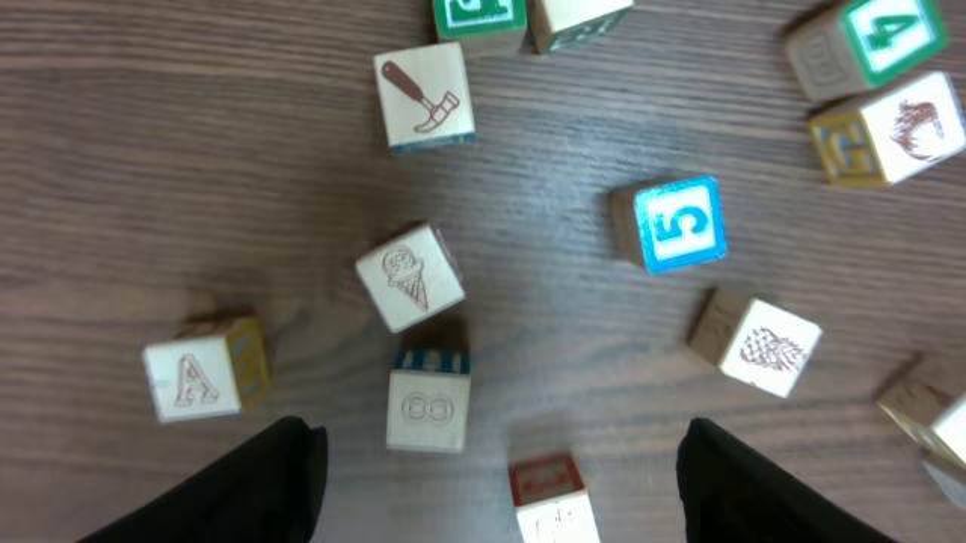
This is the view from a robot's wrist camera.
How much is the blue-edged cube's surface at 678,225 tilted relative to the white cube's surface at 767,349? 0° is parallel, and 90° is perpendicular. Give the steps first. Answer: Normal (right, down, forward): [0.01, 0.15, -0.99]
Other normal: [0.05, 0.18, -0.98]
Result: 3°
